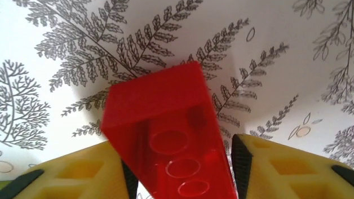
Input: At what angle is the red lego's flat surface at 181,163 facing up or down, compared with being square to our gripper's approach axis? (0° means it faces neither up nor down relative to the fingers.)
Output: down by 7°
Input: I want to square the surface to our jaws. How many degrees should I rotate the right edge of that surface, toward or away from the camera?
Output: turn it toward the camera by 8°
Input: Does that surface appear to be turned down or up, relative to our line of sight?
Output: down
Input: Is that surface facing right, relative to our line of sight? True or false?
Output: true
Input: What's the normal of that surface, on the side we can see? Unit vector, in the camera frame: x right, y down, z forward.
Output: (0.13, 0.66, -0.74)
